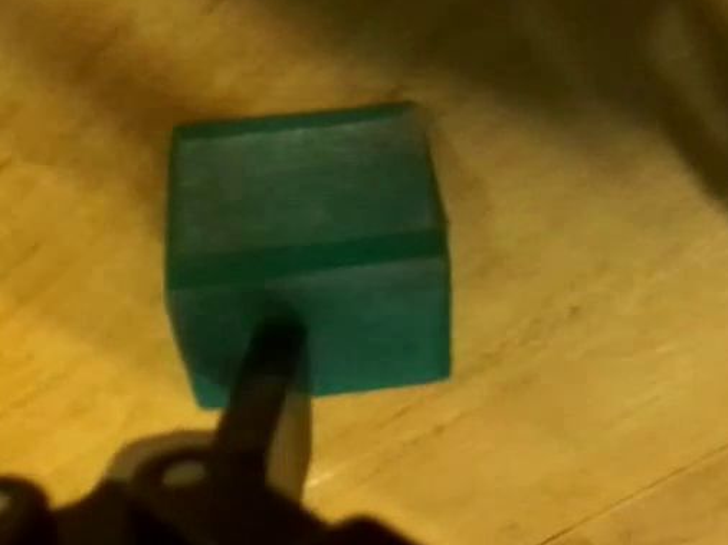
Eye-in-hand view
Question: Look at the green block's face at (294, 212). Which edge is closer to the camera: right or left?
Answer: right

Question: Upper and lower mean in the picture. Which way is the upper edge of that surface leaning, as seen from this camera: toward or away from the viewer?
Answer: away

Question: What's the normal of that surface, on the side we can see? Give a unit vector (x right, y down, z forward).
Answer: x=-0.11, y=-0.67, z=-0.73

